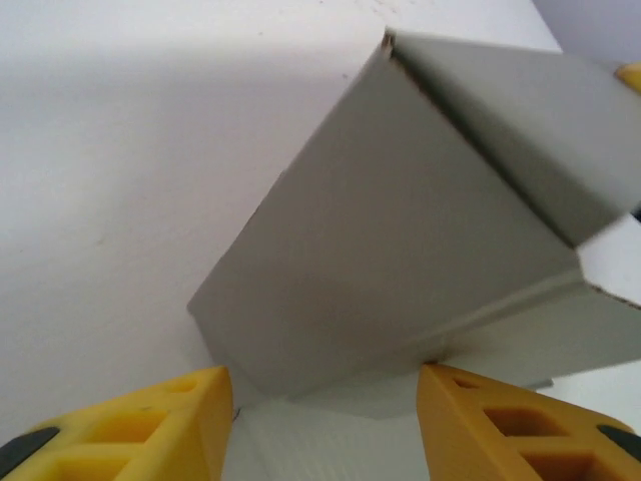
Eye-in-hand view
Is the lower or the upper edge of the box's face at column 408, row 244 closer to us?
The upper edge
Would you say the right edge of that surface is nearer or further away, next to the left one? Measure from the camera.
Nearer
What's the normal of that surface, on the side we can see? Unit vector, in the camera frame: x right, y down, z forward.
(-0.54, 0.48, -0.69)
